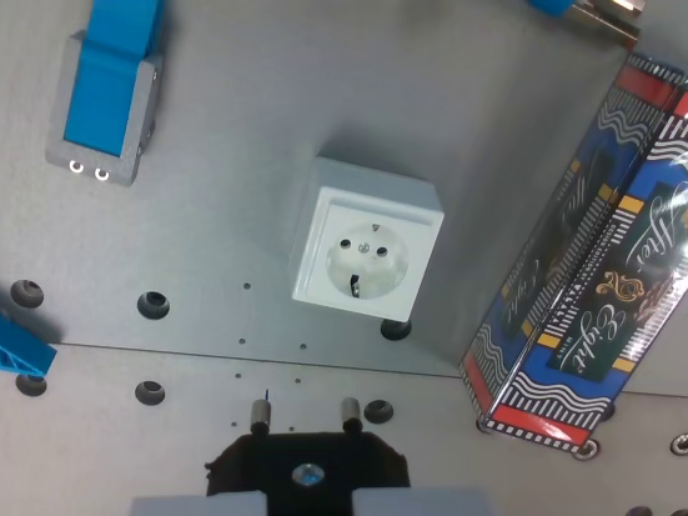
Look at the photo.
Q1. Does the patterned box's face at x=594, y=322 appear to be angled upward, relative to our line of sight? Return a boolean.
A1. false

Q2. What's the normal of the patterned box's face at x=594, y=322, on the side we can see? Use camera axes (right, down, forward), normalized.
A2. [0.07, 0.40, -0.92]

